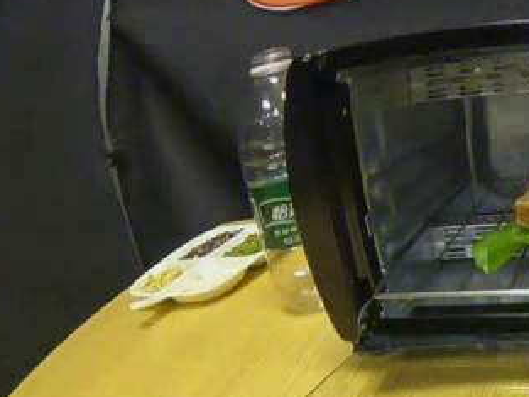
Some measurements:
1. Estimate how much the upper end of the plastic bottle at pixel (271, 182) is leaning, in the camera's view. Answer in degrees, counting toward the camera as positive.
3
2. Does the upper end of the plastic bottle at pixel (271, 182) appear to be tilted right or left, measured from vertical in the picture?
Left.
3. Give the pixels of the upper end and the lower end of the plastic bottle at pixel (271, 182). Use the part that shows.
(262, 50) and (300, 314)
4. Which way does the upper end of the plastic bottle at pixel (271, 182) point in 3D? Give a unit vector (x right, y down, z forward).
(-0.22, -0.97, -0.07)
